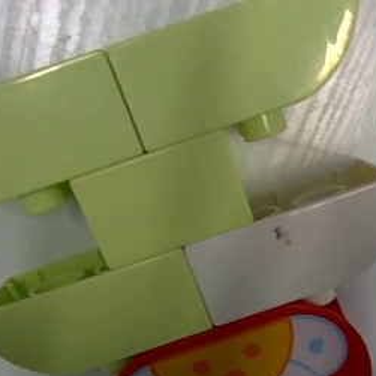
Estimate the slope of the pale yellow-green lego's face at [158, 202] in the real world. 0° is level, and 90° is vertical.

1 deg

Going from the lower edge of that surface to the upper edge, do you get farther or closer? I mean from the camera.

closer

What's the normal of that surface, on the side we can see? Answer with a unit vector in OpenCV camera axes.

[-0.01, 0.13, -0.99]

